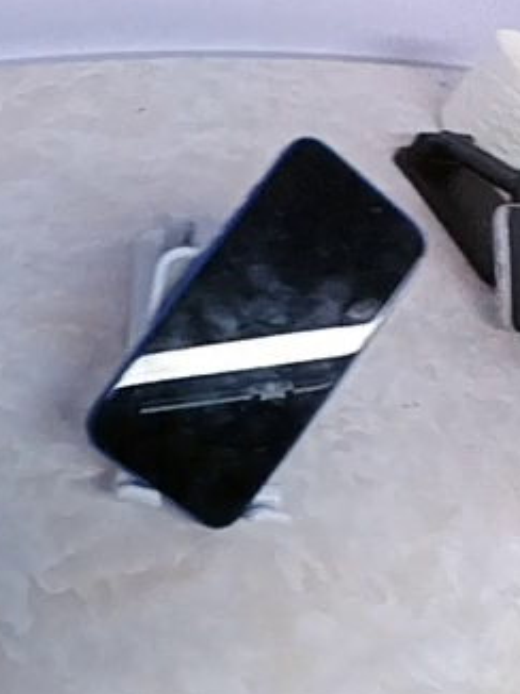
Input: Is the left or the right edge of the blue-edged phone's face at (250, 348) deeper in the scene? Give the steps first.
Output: Normal (right, down, forward): [0.28, 0.04, -0.96]
Result: Right.
